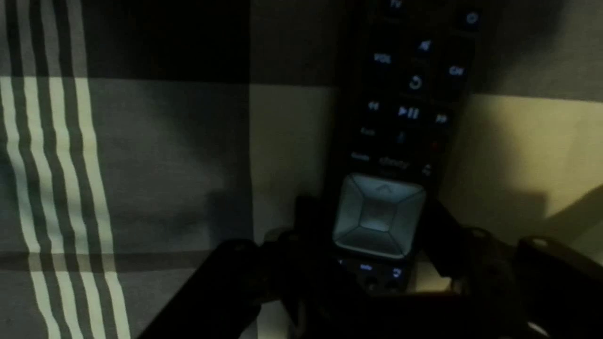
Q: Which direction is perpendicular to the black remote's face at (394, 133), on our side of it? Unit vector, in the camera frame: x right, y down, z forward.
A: (-0.08, 0.30, -0.95)
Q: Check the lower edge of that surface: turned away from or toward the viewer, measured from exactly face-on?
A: Away from the viewer
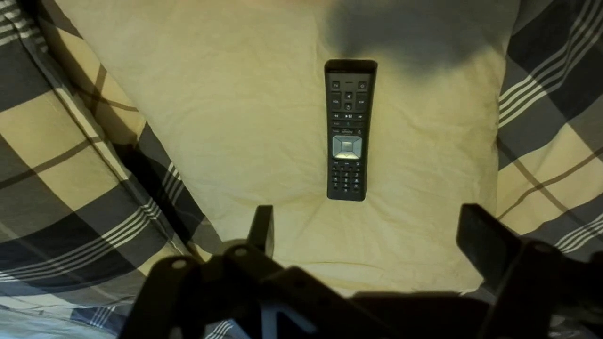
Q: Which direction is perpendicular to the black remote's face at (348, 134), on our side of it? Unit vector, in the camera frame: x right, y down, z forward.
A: (-0.11, 0.65, -0.75)
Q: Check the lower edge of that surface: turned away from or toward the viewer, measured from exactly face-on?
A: Away from the viewer
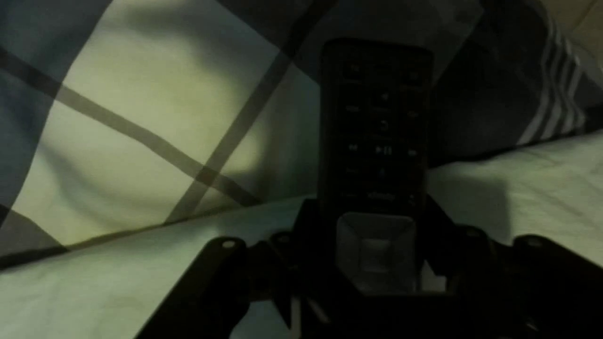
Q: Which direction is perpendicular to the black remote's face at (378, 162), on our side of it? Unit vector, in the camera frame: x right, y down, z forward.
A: (0.01, -0.06, -1.00)
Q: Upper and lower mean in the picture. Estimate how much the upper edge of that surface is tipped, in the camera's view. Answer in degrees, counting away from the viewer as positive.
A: 5
